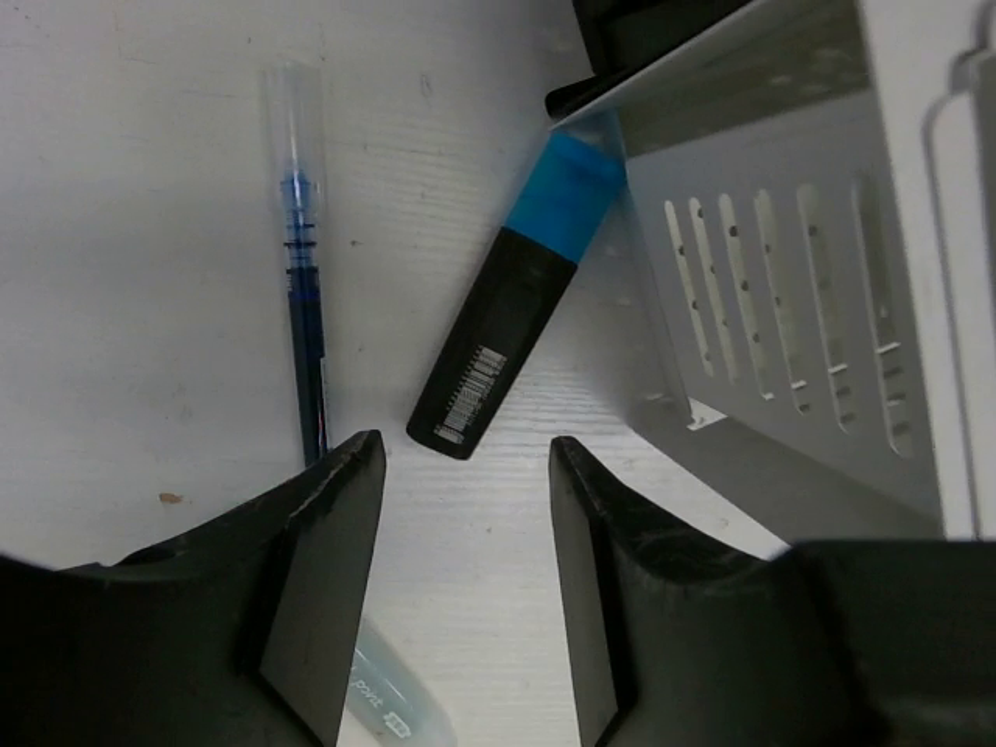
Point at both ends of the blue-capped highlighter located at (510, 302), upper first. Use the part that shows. (590, 145) and (434, 450)
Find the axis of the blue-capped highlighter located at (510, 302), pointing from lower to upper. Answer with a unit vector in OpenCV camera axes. [0.45, -0.88, -0.16]
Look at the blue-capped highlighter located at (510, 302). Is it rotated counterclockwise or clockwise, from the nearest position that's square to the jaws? clockwise
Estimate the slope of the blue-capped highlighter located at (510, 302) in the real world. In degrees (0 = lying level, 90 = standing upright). 3°
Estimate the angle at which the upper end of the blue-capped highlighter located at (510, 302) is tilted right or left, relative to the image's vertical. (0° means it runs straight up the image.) right by 27°
